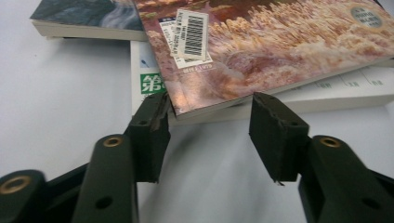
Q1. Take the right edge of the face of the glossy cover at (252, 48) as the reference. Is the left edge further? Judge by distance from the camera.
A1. No.

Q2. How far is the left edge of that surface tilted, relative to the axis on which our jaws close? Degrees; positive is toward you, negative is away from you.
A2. 7

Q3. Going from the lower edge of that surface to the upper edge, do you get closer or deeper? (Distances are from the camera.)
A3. Deeper.

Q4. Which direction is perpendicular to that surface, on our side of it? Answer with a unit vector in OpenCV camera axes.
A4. x=0.13, y=-0.43, z=-0.90

